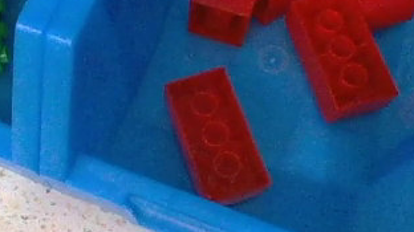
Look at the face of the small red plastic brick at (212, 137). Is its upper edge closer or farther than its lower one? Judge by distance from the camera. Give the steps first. Normal (right, down, forward): x=0.04, y=-0.34, z=-0.94
Result: farther
